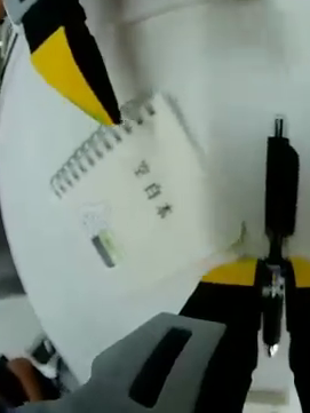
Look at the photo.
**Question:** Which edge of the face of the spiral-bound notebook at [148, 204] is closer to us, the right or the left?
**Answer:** right

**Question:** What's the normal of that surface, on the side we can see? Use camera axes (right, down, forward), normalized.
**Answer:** x=-0.46, y=0.22, z=-0.86

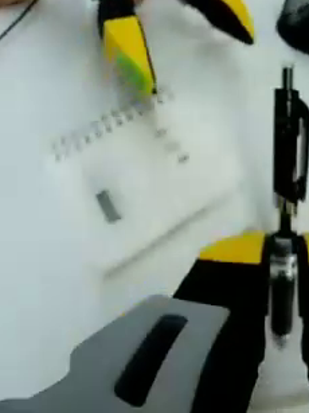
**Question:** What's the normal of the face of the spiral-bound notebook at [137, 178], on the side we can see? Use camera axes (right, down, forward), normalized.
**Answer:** x=-0.12, y=-0.32, z=-0.94

